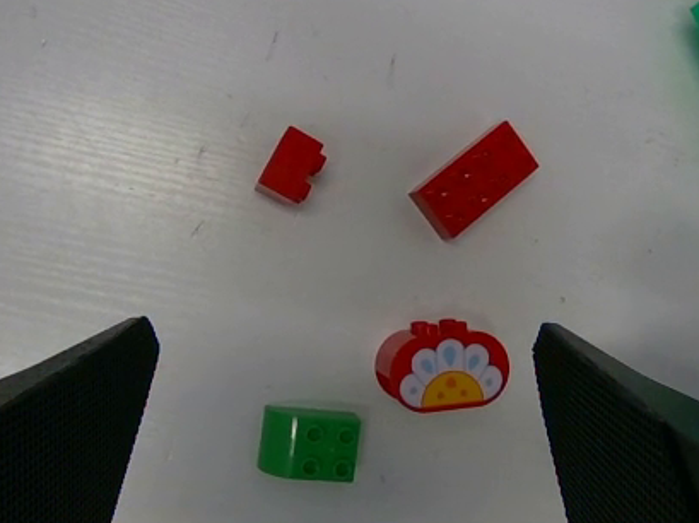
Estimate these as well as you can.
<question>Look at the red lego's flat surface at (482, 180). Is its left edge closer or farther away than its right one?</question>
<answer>Closer.</answer>
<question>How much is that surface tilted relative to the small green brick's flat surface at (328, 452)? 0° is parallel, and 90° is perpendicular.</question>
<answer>3°.</answer>
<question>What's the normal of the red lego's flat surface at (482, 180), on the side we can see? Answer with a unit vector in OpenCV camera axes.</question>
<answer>(0.21, 0.03, -0.98)</answer>
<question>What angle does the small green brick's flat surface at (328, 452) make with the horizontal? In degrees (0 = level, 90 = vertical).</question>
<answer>3°.</answer>
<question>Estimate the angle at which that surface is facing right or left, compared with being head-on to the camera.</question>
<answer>12° right.</answer>
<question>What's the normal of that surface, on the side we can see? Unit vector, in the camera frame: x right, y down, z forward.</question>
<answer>(0.23, -0.03, -0.97)</answer>
